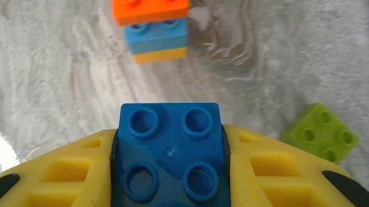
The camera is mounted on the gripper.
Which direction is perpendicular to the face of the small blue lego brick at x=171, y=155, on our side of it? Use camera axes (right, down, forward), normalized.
(0.01, -0.40, -0.92)
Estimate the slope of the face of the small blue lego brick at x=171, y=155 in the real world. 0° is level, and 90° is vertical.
15 degrees
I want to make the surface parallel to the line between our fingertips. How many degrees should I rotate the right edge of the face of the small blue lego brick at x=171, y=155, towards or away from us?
turn it 2 degrees away from us
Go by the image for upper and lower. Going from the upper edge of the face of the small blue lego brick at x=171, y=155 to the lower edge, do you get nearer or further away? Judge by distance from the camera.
nearer
